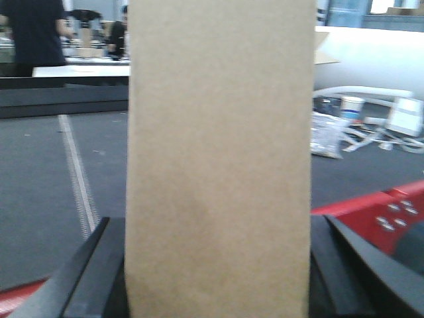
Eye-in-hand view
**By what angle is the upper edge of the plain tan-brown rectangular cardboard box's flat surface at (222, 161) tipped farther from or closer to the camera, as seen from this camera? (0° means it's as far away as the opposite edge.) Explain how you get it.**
Normal (right, down, forward): x=0.07, y=0.07, z=-1.00
Result: 4 degrees closer

